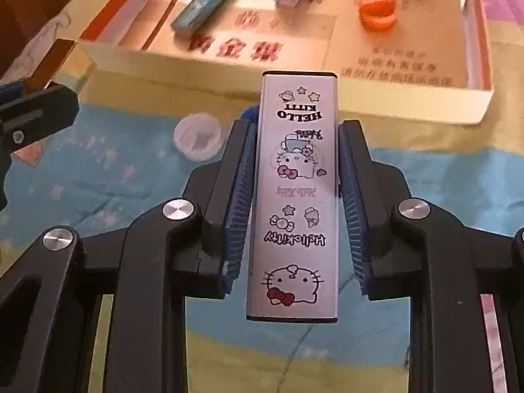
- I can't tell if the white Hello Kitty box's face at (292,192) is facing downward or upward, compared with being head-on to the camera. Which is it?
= Up
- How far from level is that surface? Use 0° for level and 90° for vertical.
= 12 degrees
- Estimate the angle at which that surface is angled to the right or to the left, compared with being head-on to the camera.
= Left by 1 degree
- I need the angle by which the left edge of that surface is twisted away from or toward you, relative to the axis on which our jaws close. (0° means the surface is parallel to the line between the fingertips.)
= 0 degrees
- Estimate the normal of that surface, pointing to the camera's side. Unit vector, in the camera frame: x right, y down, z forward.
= [-0.08, -0.24, -0.97]
